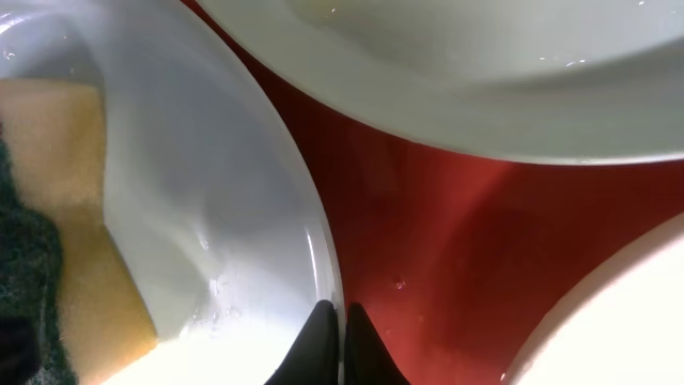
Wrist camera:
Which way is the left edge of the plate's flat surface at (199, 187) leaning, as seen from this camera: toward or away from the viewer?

Away from the viewer.

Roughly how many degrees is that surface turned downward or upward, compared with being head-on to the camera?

15 degrees downward.

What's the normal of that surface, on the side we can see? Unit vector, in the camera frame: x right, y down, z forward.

[-0.23, 0.22, -0.95]

